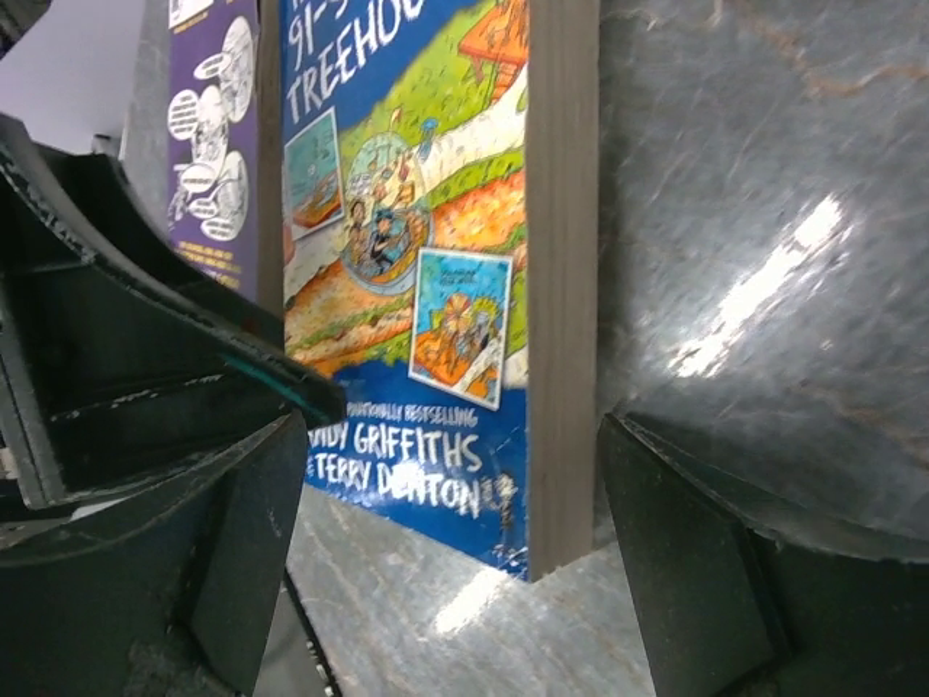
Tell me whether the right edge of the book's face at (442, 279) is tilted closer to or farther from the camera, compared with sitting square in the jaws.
Closer
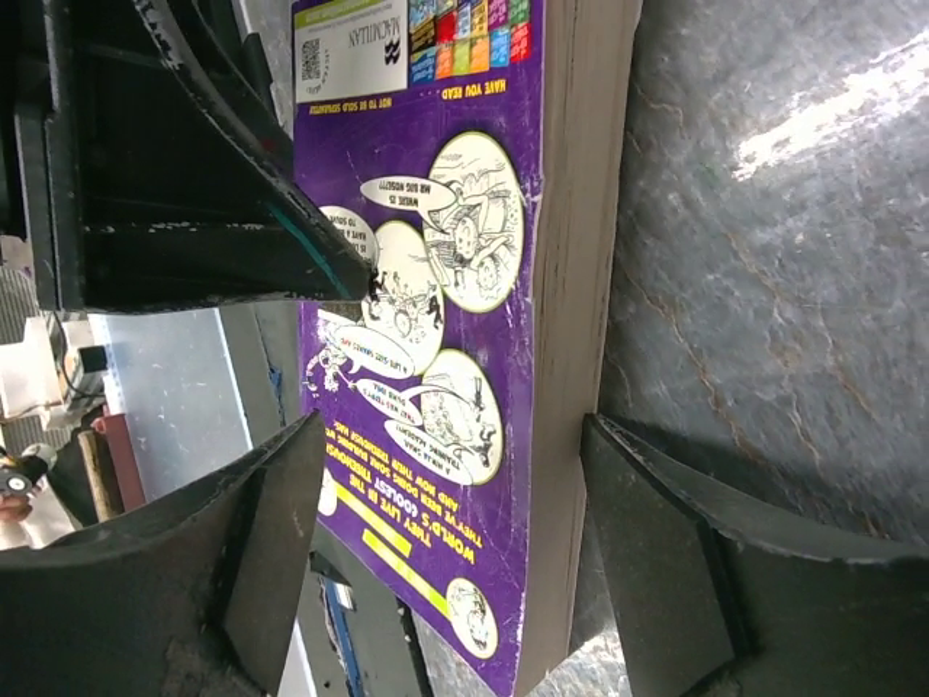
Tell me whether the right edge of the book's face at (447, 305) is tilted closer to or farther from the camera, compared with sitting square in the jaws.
Closer
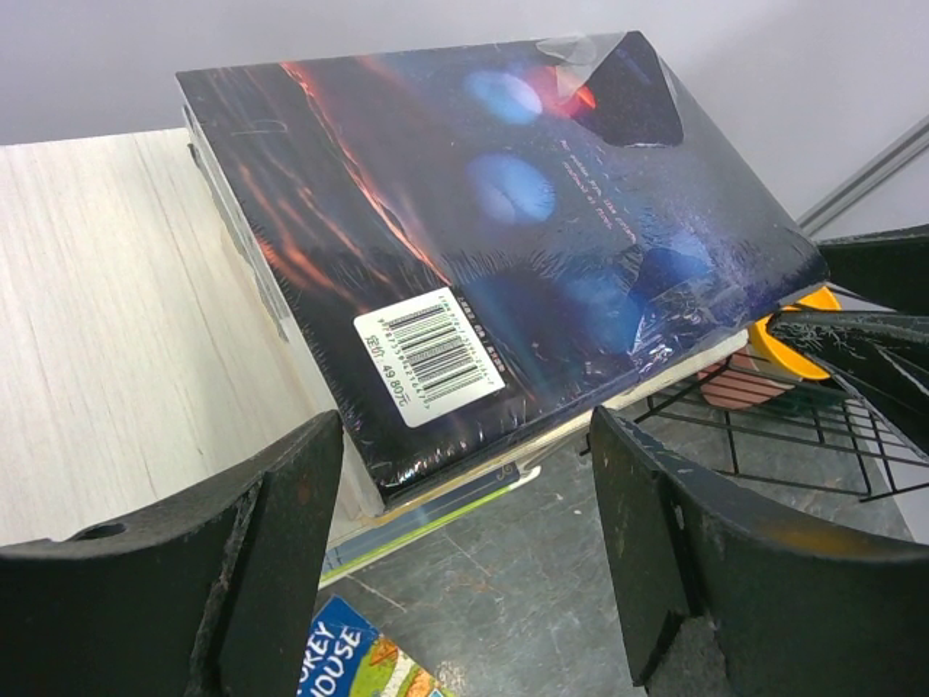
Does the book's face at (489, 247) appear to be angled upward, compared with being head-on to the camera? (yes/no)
Yes
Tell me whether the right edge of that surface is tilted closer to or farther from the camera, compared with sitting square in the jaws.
Farther
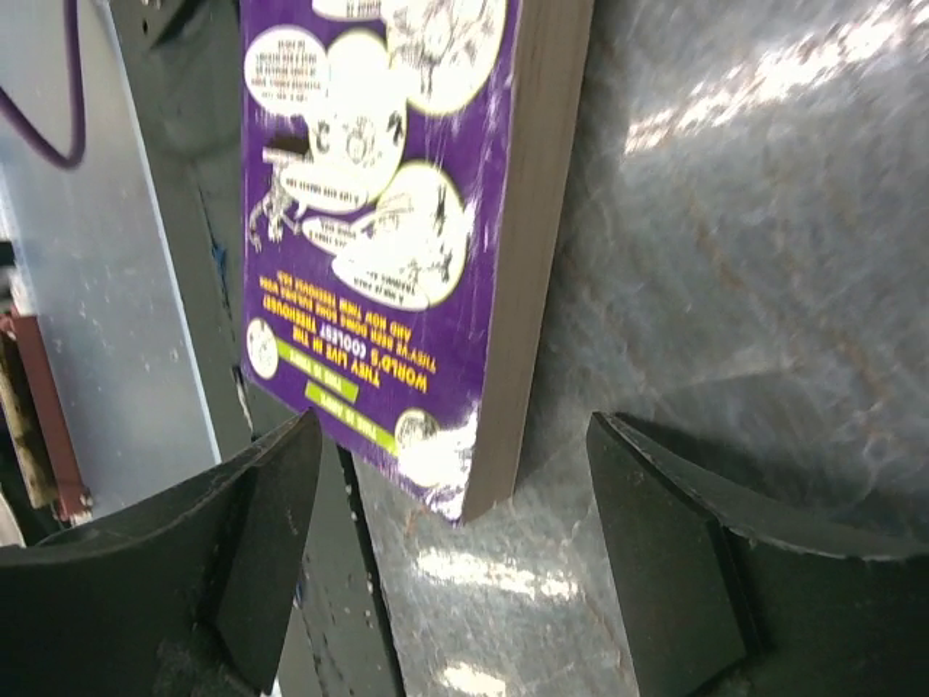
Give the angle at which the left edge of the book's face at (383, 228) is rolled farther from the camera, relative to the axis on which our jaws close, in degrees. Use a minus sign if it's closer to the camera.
44
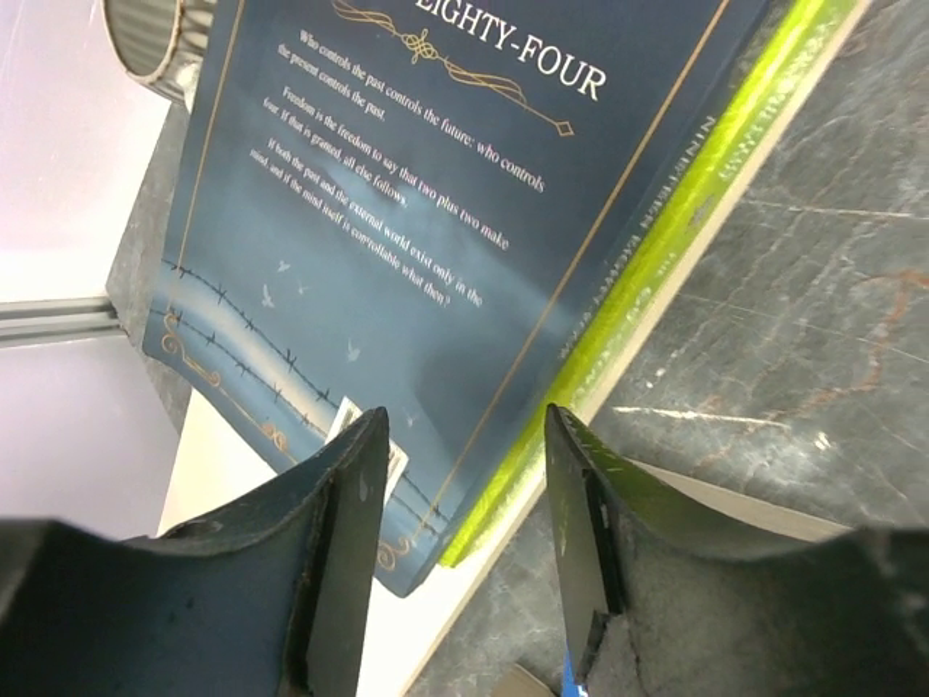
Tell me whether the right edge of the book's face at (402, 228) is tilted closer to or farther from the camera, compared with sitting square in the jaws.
Closer
